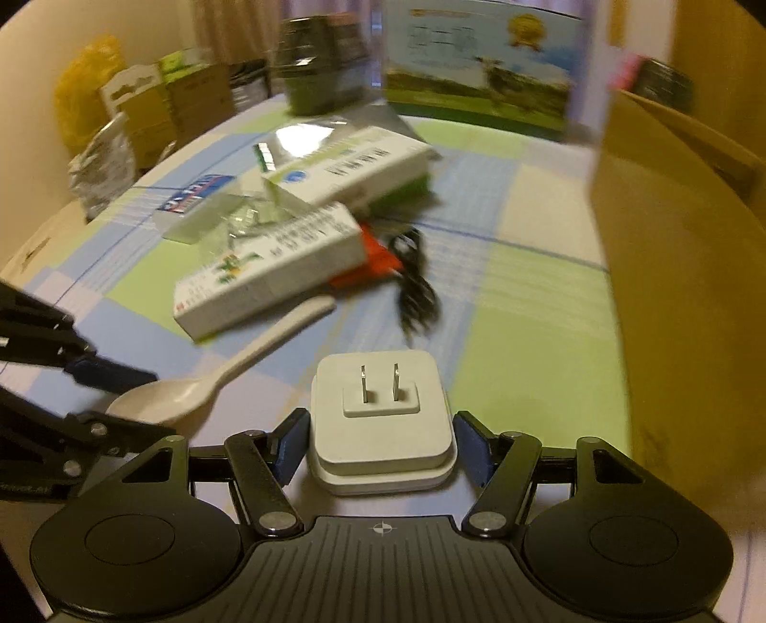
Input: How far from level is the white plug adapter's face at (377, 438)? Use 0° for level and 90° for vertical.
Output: 4 degrees
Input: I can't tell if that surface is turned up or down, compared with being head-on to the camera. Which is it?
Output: up
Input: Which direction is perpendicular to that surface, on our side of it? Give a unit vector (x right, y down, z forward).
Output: (-0.03, -0.72, -0.69)
